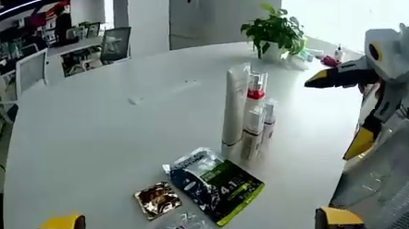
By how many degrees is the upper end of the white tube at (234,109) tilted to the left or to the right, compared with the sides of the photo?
right by 6°
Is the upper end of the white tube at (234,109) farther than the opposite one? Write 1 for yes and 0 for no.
0
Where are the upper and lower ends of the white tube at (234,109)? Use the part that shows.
(239,62) and (228,156)
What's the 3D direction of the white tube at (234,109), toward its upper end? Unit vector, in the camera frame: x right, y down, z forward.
x=0.03, y=-0.88, z=-0.47
